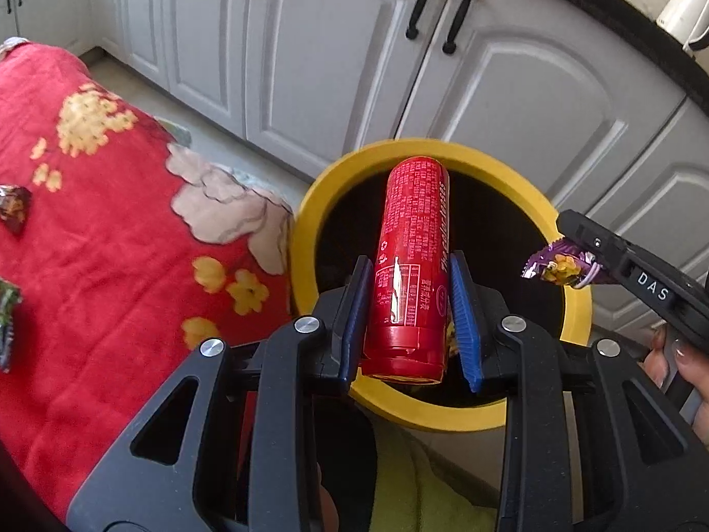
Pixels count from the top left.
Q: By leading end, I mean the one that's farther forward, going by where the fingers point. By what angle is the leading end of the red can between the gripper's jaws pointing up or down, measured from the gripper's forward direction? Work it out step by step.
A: Ends: upper (421,157); lower (401,382)
Axis, lower to upper (right, down, forward): (0.17, -0.90, 0.40)
Fingers: (0.14, -0.48, 0.86)
Result: Up by 36 degrees
